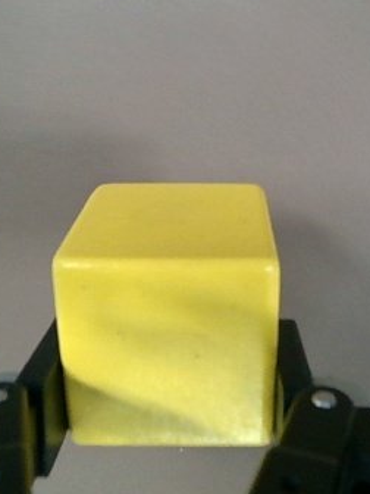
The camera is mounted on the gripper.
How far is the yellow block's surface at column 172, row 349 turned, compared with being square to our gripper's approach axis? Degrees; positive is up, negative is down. -5
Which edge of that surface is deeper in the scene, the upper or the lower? The lower edge
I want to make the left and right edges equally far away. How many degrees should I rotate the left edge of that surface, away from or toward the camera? Turn it toward the camera by 5 degrees
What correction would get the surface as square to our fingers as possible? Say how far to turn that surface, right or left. Turn it right by 1 degree
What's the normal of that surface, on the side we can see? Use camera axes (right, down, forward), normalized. x=-0.06, y=0.38, z=-0.92
